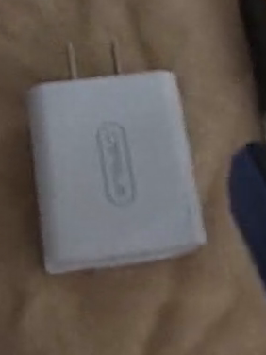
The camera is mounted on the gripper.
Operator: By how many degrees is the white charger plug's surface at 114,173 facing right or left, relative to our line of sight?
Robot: Right by 5 degrees.
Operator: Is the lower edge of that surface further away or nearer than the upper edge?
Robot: Nearer.
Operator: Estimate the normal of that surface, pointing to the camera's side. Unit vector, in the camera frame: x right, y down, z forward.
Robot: (0.11, -0.24, -0.97)
